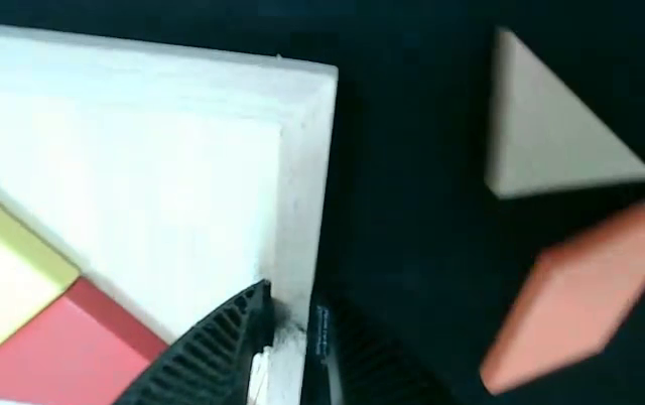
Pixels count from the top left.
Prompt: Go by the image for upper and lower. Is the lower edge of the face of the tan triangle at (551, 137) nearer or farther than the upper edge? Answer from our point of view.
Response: Farther.

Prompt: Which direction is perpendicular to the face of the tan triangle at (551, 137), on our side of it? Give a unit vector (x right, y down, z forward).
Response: [0.00, 0.51, -0.86]

